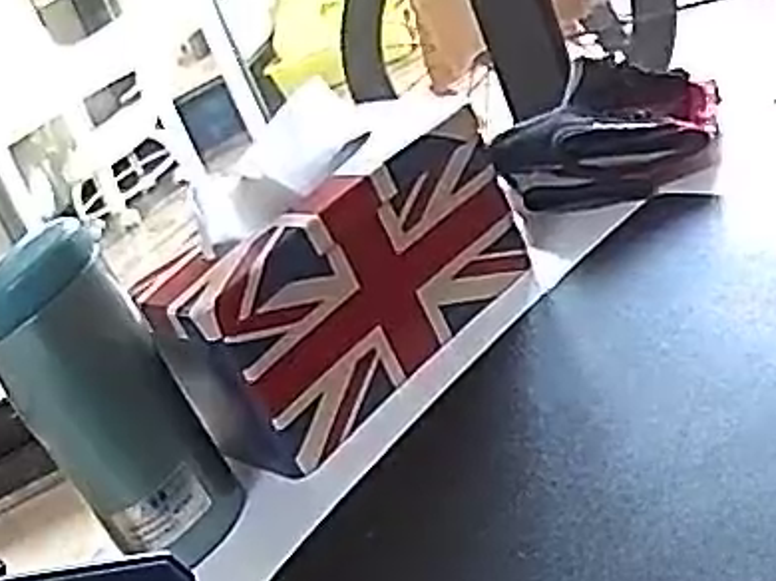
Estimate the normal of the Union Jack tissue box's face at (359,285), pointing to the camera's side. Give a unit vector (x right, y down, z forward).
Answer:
[0.55, 0.10, -0.83]
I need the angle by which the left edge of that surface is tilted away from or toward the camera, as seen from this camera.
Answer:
Toward by 32 deg
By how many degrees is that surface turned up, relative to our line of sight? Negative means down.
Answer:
-6
